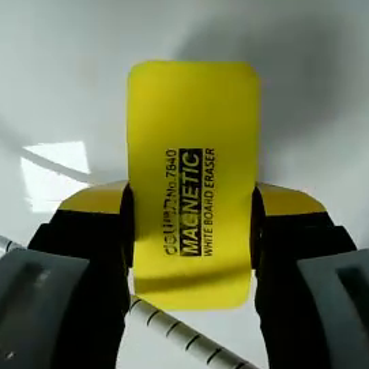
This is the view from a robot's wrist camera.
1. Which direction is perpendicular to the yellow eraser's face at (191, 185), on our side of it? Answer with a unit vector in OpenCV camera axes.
(-0.01, 0.26, -0.97)
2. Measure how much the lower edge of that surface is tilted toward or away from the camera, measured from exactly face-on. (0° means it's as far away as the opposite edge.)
away from the camera by 15°
